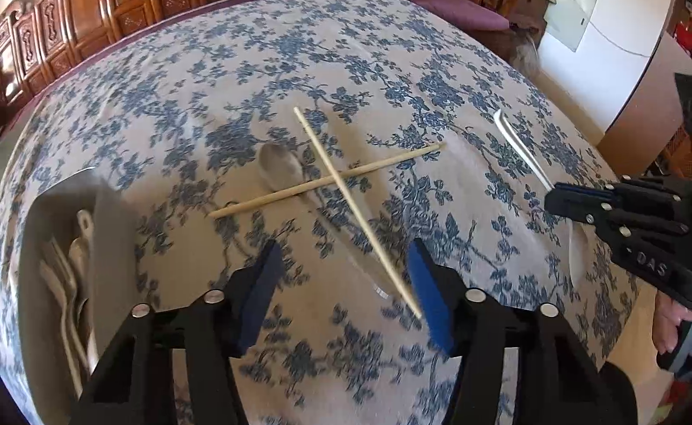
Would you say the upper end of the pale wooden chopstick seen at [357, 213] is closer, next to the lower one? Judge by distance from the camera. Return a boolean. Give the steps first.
Ends: upper [295, 106]; lower [420, 318]
Axis, lower to upper (right, down, forward): [-0.46, -0.81, 0.35]
Result: false
